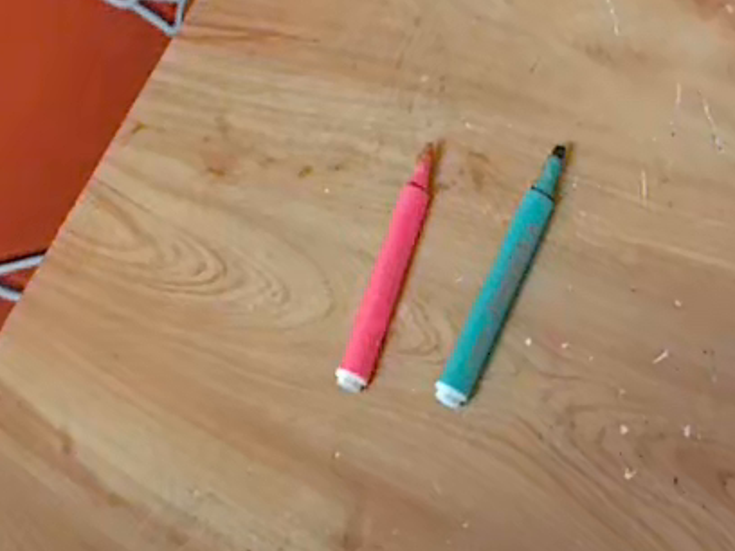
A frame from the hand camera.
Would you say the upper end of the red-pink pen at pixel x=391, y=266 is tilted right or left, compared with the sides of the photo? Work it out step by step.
Ends: upper x=434, y=142; lower x=348, y=391
Result: right
